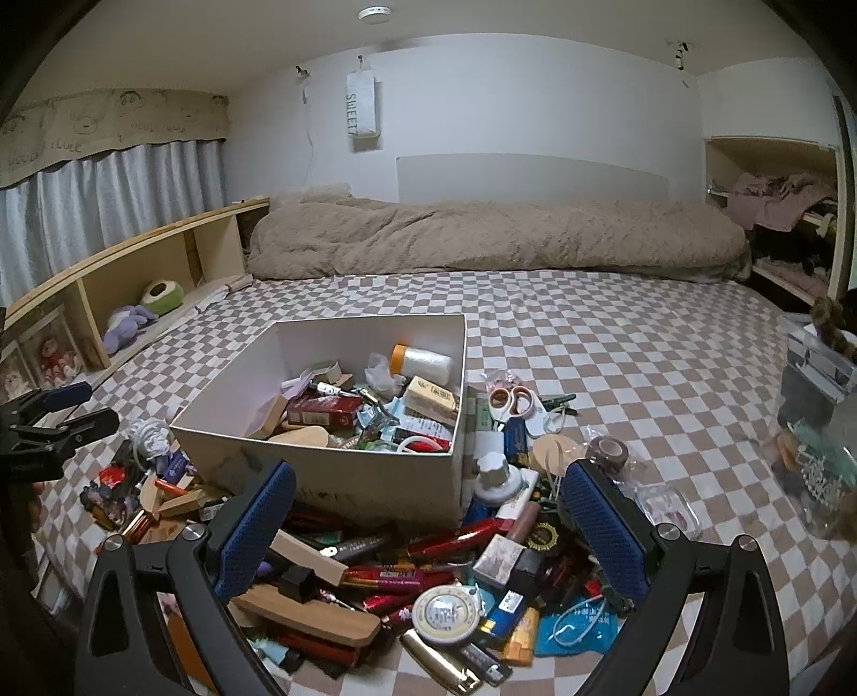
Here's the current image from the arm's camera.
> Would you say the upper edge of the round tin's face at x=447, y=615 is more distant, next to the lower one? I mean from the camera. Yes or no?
Yes
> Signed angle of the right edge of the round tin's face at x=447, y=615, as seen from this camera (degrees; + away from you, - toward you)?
-4
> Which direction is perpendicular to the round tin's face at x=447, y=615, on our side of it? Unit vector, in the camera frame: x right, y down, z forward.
[-0.11, -0.88, -0.46]
